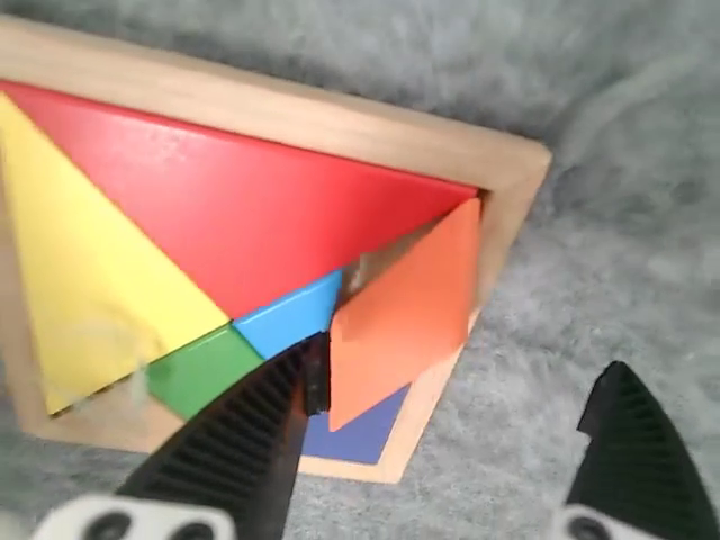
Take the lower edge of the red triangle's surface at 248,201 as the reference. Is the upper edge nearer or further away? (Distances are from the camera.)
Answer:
nearer
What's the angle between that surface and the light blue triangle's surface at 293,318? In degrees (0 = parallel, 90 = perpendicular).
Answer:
3 degrees
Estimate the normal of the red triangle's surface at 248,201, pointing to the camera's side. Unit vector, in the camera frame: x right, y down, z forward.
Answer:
[-0.03, 0.56, -0.83]
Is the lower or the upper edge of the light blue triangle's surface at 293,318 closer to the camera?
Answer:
the upper edge
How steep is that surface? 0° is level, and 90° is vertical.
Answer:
1 degree
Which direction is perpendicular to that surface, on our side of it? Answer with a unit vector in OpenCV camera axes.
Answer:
[0.02, 0.58, -0.82]
